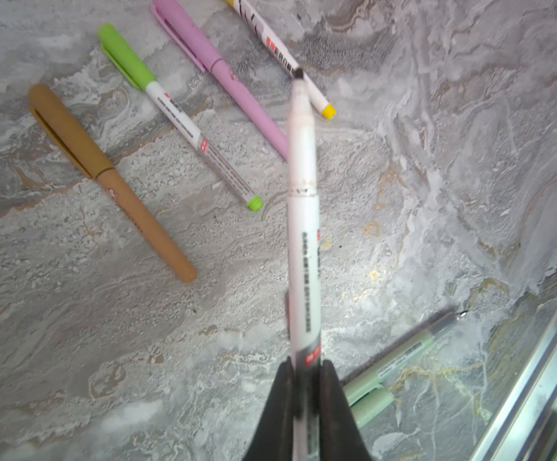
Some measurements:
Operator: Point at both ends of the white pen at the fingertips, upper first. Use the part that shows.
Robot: (300, 68) and (307, 460)
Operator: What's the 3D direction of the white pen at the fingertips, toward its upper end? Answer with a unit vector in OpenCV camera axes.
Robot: x=-0.04, y=-0.98, z=-0.18
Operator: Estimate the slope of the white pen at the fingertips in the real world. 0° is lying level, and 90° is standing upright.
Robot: 13 deg
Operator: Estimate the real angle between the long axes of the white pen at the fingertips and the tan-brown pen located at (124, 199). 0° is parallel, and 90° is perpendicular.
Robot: 38 deg
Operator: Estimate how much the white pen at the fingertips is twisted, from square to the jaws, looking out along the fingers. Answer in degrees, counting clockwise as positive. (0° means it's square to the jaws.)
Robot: -1
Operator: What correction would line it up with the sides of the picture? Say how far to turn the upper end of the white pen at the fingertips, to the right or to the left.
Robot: Turn it to the right by 1 deg
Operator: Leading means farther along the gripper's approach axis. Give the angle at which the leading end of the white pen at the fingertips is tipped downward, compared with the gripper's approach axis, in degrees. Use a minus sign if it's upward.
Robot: -73
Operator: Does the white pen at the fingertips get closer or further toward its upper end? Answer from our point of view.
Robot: Closer
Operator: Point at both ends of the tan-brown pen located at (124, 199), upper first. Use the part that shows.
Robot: (27, 87) and (194, 279)
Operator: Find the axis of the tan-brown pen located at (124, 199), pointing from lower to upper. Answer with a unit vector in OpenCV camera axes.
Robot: x=-0.64, y=-0.76, z=-0.07
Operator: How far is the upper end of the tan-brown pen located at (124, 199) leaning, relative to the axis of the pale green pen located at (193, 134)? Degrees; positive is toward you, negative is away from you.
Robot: 2
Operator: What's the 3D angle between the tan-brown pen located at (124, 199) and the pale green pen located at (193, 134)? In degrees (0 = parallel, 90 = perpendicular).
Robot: 4 deg
